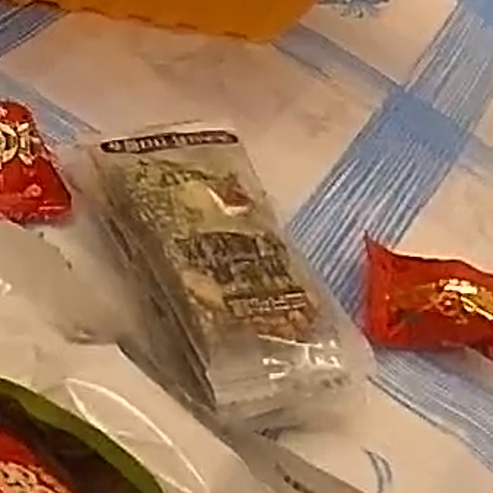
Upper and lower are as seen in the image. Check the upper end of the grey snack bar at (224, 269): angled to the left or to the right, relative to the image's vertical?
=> left
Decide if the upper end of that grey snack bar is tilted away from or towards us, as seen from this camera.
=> away
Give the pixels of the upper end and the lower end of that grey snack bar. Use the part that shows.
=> (140, 119) and (302, 423)
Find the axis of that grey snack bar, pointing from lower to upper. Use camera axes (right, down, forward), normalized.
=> (-0.41, -0.74, 0.53)
